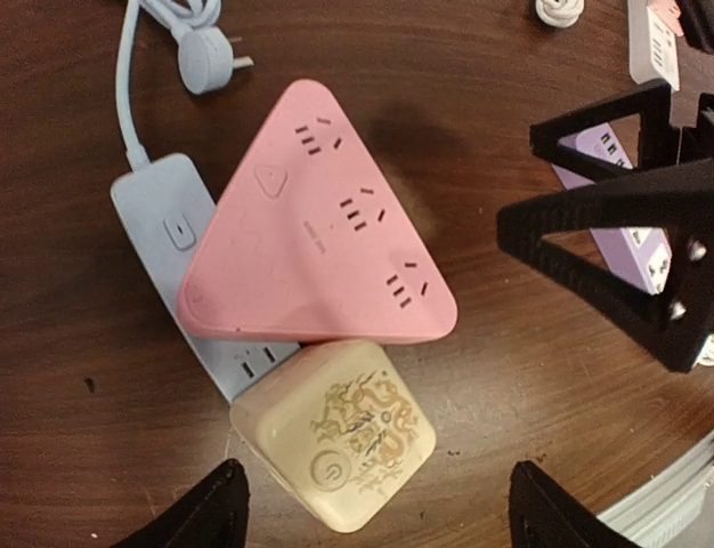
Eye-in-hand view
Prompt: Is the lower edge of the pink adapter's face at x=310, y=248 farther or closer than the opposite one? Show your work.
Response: Normal (right, down, forward): (0.48, -0.22, -0.85)
Result: Closer.

